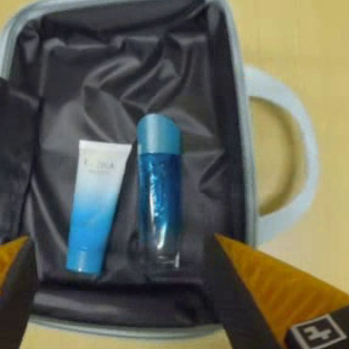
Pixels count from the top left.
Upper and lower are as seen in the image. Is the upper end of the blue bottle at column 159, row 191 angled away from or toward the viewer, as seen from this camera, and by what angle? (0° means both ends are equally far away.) 6 deg toward the viewer
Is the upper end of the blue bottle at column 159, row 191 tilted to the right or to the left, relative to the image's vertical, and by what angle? 1 deg to the left
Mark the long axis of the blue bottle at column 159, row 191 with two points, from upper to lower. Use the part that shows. column 157, row 114 and column 160, row 268
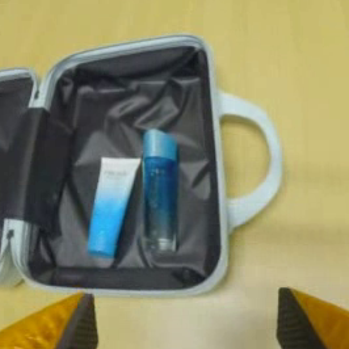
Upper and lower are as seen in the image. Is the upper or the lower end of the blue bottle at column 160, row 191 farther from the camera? the upper end
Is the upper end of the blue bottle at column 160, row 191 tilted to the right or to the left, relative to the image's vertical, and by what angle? 0 deg
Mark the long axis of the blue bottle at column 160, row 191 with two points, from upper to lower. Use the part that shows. column 161, row 130 and column 160, row 252
